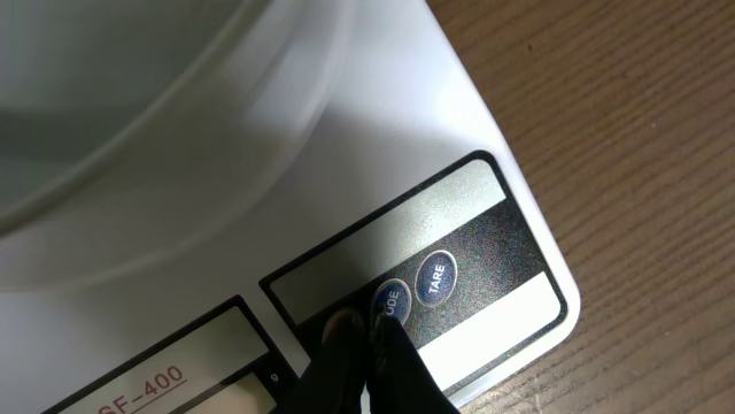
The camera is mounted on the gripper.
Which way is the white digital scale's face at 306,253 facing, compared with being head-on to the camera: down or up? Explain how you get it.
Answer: Normal (right, down, forward): x=0.11, y=0.10, z=-0.99
Result: down
